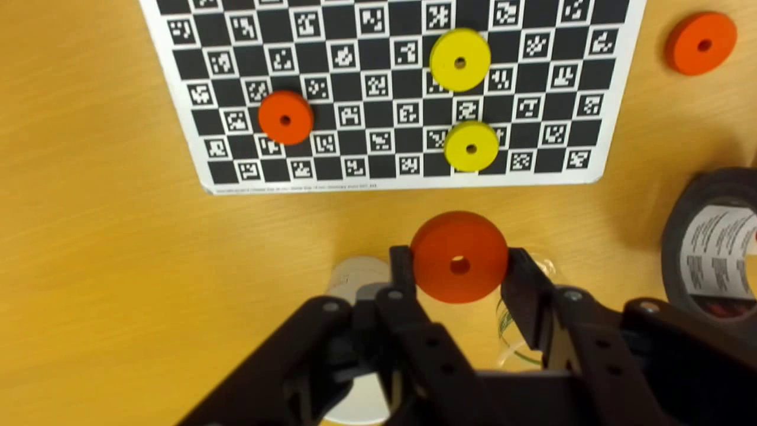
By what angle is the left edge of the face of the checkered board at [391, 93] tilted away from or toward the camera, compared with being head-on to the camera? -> away by 1 degree
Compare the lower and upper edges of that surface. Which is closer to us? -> upper
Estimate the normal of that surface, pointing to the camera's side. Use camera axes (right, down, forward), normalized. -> [-0.04, 0.55, -0.83]
